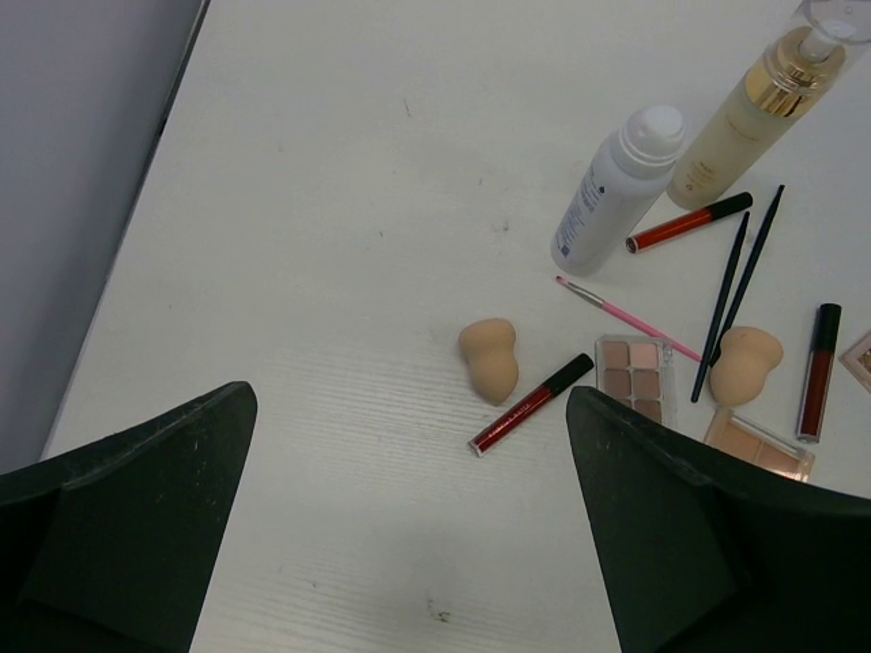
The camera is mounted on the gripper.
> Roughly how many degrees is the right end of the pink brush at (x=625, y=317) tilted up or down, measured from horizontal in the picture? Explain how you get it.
Ends: right (x=700, y=359); left (x=555, y=278)
Result: Down by 29°.
